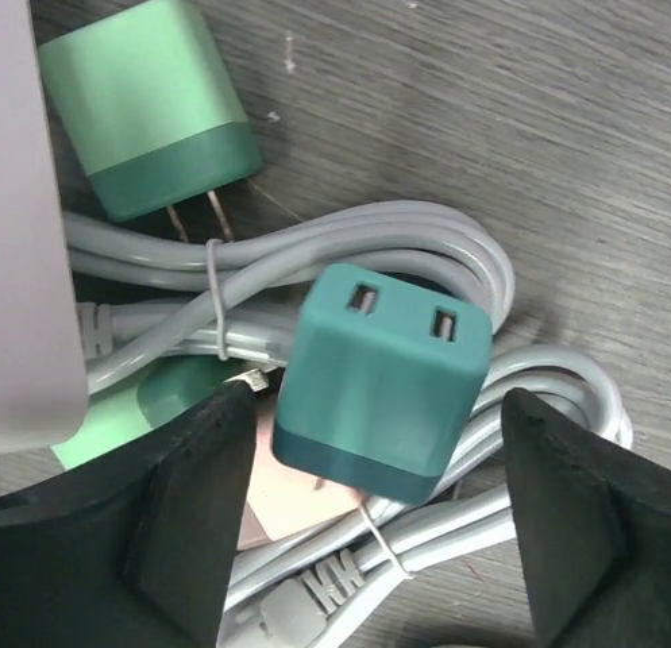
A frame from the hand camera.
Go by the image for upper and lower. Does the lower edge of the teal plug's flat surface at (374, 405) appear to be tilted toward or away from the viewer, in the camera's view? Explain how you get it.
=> Normal (right, down, forward): x=-0.16, y=0.32, z=-0.93
Result: away
